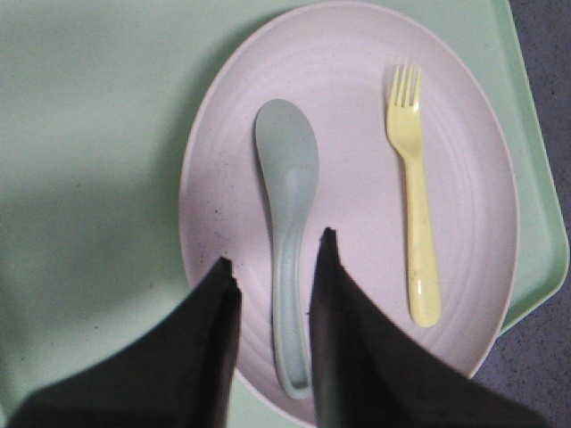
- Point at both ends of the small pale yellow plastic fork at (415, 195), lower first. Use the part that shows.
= (431, 325) and (399, 67)
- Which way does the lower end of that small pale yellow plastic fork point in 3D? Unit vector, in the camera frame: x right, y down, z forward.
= (0.10, 0.99, -0.03)
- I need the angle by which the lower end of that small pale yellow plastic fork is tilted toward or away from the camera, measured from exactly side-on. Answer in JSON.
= {"direction": "toward", "degrees": 2}
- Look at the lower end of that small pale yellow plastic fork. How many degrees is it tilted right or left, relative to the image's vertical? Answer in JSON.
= {"direction": "right", "degrees": 7}
